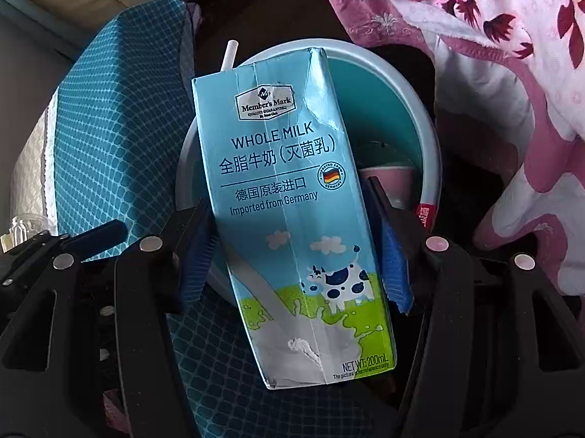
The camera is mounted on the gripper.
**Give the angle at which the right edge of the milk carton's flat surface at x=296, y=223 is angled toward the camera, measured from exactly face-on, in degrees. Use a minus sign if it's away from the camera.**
5

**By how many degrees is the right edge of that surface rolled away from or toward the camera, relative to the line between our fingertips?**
6 deg toward

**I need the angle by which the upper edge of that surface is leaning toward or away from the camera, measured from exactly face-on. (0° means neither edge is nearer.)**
8 deg toward

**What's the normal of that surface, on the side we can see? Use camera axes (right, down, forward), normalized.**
x=-0.10, y=0.12, z=-0.99

